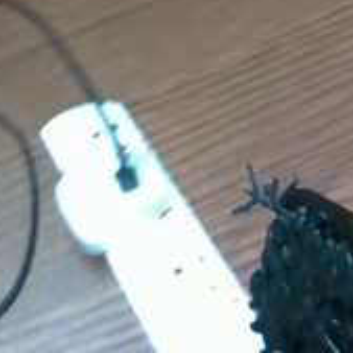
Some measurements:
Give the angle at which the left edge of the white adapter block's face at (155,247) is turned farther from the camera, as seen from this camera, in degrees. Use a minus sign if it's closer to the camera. -2
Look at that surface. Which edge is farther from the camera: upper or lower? upper
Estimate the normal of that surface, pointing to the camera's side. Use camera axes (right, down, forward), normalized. x=0.06, y=-0.41, z=-0.91
